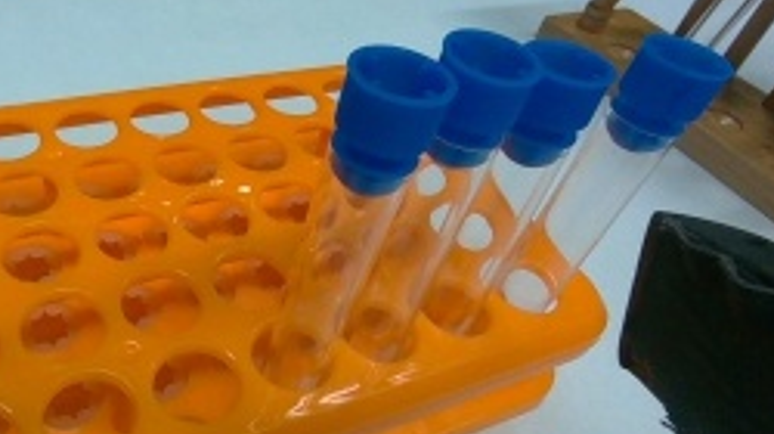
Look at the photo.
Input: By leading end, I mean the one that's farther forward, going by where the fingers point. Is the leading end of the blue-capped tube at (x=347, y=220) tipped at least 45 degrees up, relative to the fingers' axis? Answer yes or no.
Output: No
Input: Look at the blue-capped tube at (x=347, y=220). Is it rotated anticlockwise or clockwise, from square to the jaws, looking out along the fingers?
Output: Clockwise
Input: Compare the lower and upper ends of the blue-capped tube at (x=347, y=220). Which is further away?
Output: Lower
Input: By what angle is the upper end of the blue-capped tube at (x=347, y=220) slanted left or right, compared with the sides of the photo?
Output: Right by 21 degrees
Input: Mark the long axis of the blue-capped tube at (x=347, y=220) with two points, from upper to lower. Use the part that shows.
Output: (x=412, y=52) and (x=283, y=385)
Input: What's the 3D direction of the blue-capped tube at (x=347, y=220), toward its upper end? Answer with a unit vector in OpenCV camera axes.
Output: [0.29, -0.66, -0.70]
